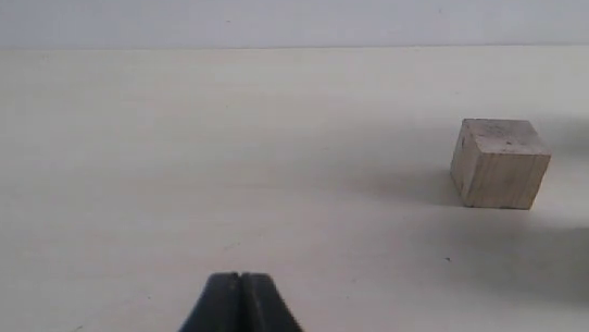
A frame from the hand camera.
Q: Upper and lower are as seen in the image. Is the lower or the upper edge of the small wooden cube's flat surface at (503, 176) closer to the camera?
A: the upper edge
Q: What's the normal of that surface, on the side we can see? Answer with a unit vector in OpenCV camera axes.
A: (-0.01, 0.61, -0.79)
